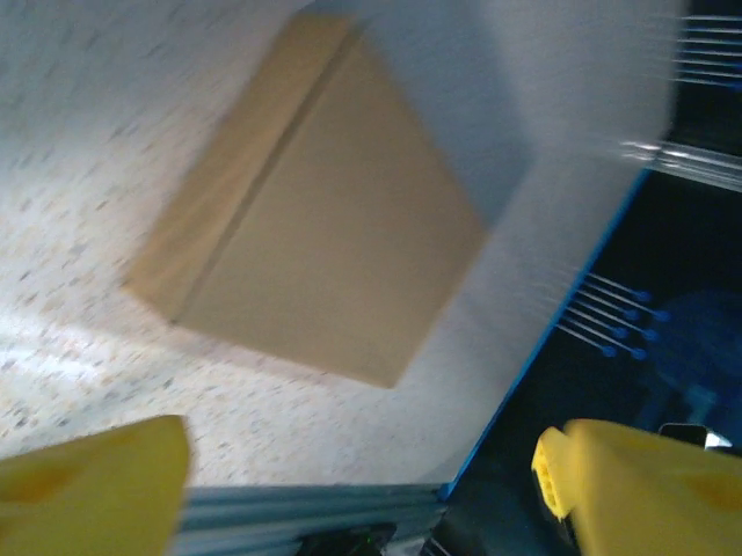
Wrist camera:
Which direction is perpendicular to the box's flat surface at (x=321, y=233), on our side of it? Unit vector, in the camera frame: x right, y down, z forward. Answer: [0.70, 0.41, -0.58]
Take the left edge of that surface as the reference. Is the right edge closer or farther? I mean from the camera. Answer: Farther.
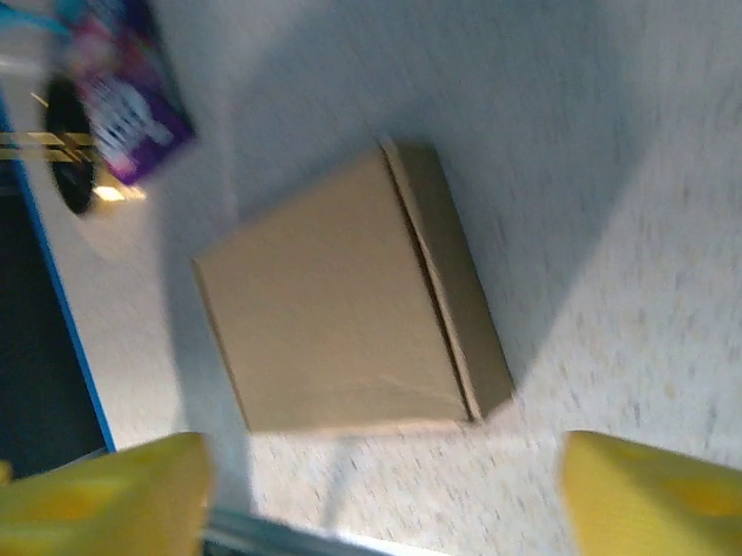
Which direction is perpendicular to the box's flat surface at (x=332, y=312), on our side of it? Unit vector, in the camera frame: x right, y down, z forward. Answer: [-0.63, 0.20, -0.75]
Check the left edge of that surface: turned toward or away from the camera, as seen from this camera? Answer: Away from the camera.
